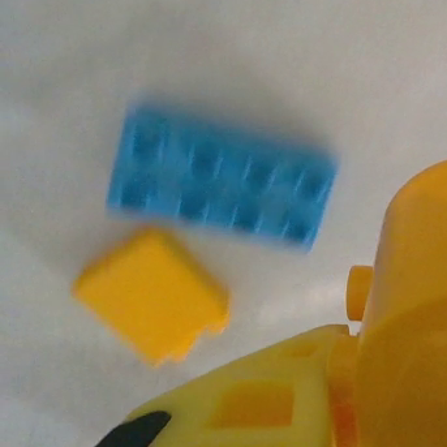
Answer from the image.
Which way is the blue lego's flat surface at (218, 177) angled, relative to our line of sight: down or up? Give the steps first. Normal (right, down, forward): x=-0.05, y=0.38, z=-0.92
Result: Down.
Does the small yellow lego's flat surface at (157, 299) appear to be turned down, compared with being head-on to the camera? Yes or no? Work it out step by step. Normal (right, down, forward): x=-0.07, y=0.38, z=-0.92
Result: Yes.
